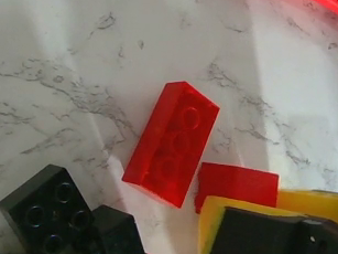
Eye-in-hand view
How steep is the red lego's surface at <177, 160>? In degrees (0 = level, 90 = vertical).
3°
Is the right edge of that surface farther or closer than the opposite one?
Farther
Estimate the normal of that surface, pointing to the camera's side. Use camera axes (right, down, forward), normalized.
(0.55, -0.01, -0.83)
